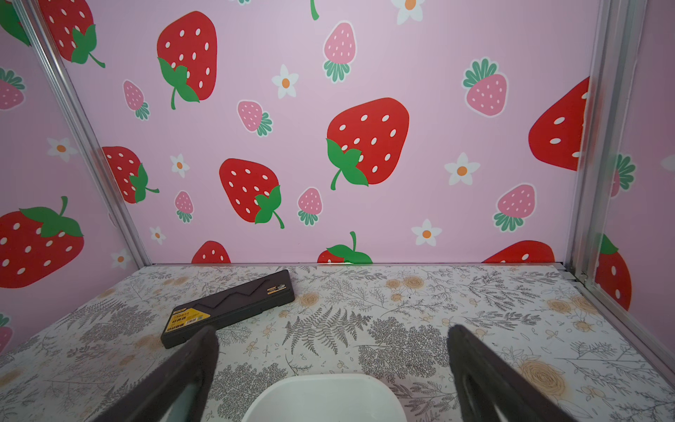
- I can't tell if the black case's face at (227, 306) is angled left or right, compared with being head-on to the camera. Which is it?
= Left.
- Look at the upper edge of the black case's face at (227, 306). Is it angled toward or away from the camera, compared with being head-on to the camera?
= Away.
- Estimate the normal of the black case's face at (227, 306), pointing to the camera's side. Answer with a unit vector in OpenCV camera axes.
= x=-0.16, y=-0.93, z=-0.34
